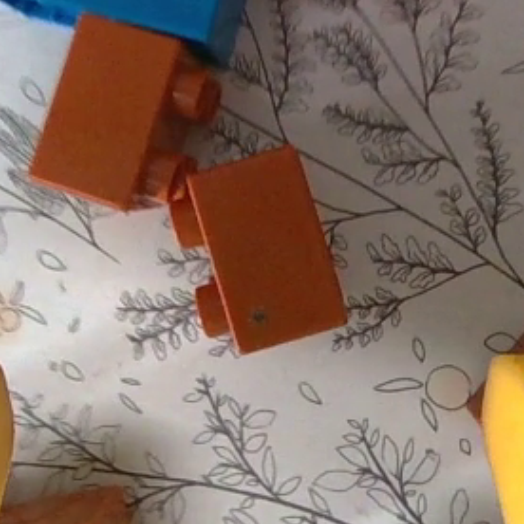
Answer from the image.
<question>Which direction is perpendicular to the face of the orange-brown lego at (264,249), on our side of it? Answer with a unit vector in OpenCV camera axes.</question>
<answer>[-0.07, 0.09, -0.99]</answer>
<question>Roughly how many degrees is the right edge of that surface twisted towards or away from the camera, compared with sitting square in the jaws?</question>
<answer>6 degrees towards</answer>
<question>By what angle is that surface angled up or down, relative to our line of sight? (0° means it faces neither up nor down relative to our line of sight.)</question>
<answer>4 degrees down</answer>
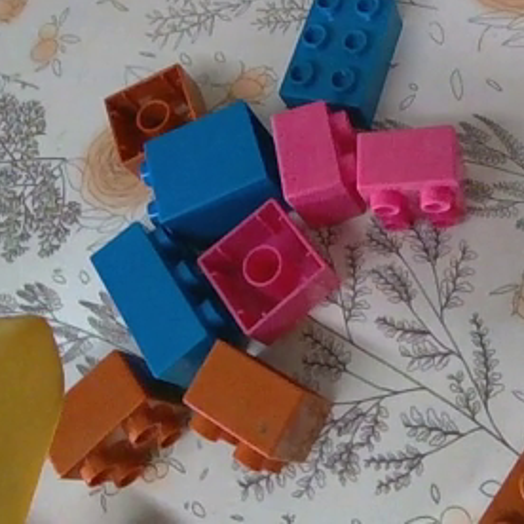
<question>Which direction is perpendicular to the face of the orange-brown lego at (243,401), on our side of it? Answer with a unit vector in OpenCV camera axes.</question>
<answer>[-0.33, -0.30, -0.89]</answer>
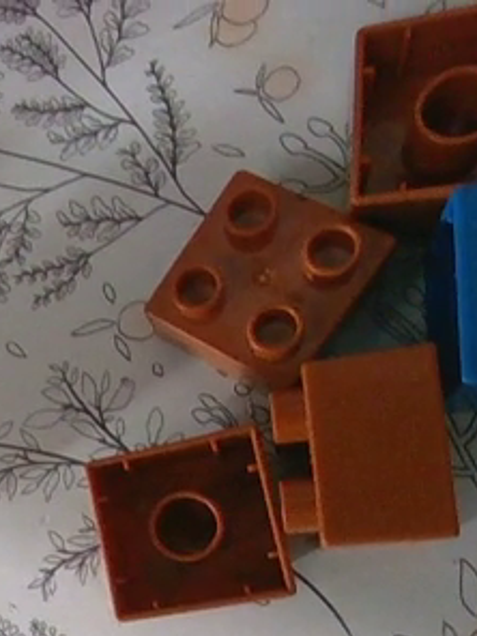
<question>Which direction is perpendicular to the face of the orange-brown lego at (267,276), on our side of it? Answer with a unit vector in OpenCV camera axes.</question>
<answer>[-0.08, -0.26, -0.96]</answer>
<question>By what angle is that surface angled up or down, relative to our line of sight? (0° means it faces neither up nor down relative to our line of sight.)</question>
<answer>18 degrees up</answer>
